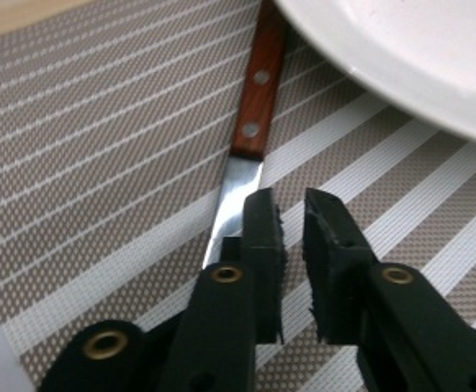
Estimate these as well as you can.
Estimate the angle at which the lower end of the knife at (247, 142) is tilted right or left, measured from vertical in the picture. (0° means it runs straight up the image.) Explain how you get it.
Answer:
Ends: lower (216, 269); upper (281, 3)
Result: 14° left
